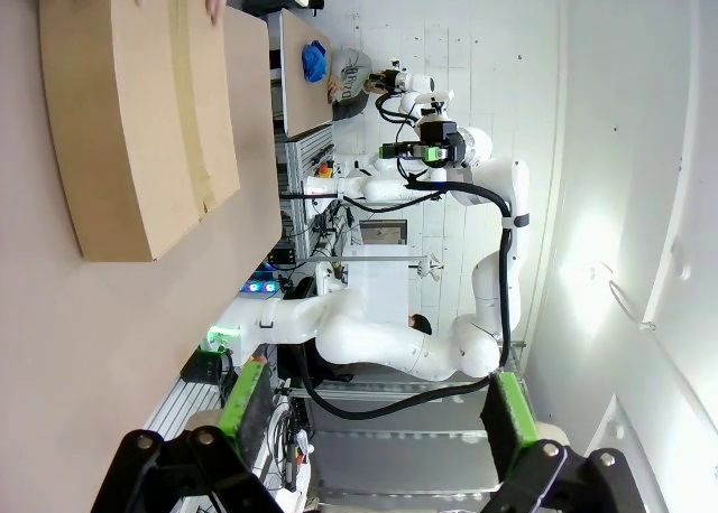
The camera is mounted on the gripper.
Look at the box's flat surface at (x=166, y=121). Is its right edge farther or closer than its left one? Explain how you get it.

Normal (right, down, forward): (1.00, 0.03, -0.10)
Result: farther

